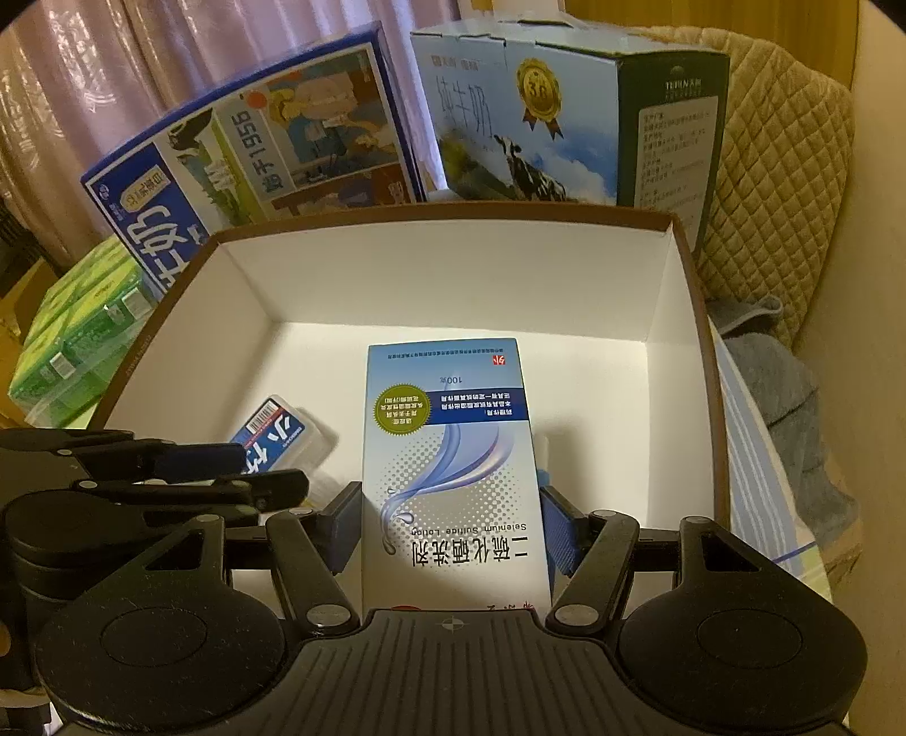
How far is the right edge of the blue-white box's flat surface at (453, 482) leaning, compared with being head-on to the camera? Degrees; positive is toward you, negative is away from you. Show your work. Normal (right, down, forward): [-0.04, -0.52, -0.85]
Result: 2
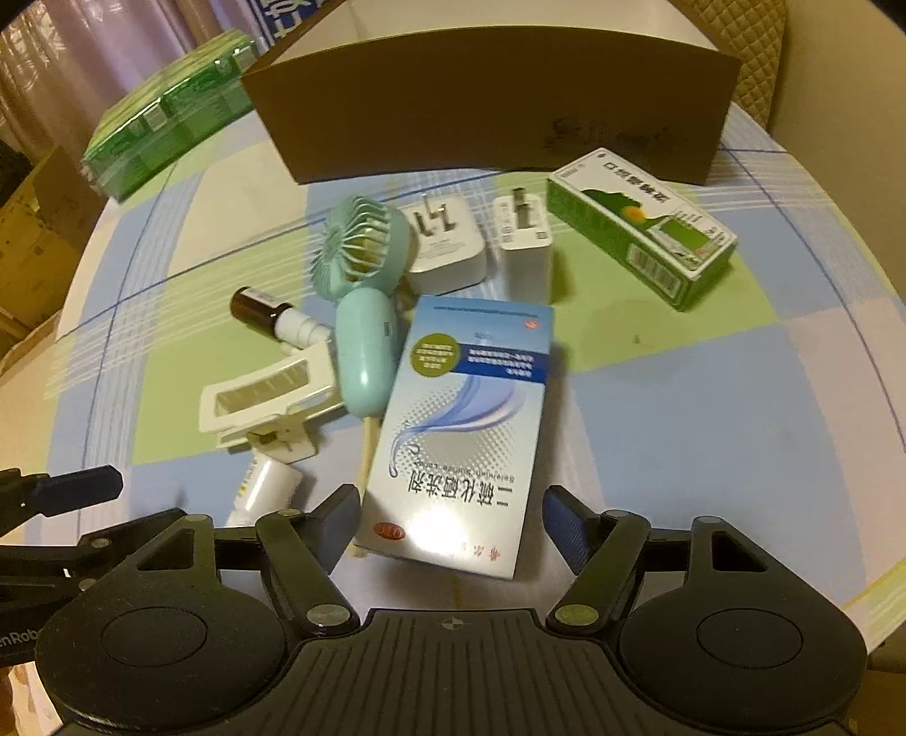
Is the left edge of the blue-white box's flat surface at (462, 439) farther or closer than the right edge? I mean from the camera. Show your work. Normal (right, down, forward): [-0.16, -0.45, -0.88]
Result: farther
